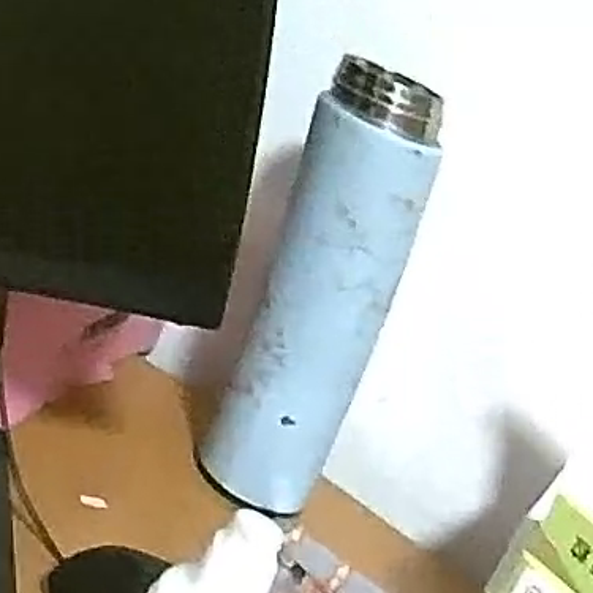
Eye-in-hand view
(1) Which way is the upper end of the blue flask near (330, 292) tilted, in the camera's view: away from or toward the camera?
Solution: Toward the camera.
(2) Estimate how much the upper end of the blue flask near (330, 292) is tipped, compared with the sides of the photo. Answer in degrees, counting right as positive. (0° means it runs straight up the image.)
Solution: 19
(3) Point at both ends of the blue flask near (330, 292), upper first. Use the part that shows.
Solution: (394, 71) and (246, 507)
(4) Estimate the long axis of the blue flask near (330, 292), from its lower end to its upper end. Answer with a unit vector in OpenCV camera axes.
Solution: (0.35, -0.89, -0.30)
